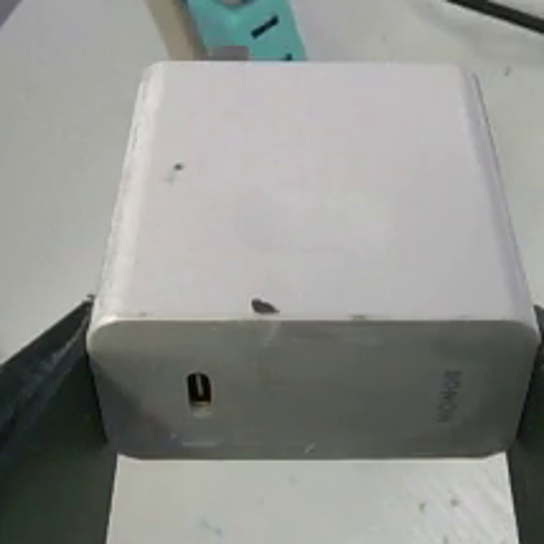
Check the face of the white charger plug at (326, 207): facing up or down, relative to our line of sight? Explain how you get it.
Normal (right, down, forward): x=0.00, y=-0.67, z=-0.74
Result: up
